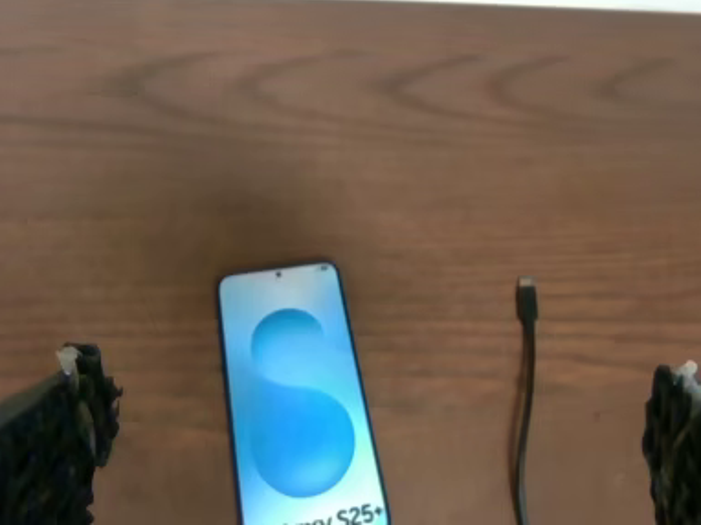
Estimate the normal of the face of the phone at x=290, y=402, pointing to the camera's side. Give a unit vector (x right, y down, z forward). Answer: (0.14, -0.43, -0.89)
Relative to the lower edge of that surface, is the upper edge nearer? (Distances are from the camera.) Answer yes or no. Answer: no
